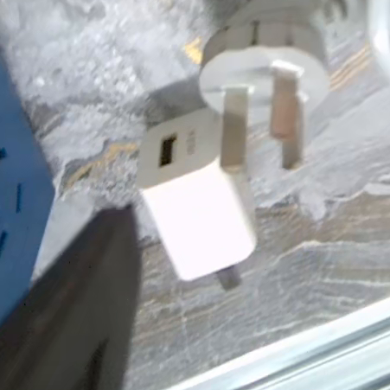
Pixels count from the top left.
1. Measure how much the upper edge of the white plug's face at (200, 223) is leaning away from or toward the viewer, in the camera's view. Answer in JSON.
{"direction": "toward", "degrees": 44}
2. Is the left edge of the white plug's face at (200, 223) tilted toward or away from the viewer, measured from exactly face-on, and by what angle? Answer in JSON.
{"direction": "toward", "degrees": 1}
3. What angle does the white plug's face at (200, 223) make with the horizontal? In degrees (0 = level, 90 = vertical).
3 degrees.
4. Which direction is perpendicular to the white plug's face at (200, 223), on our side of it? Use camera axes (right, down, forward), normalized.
(0.00, 0.67, -0.74)
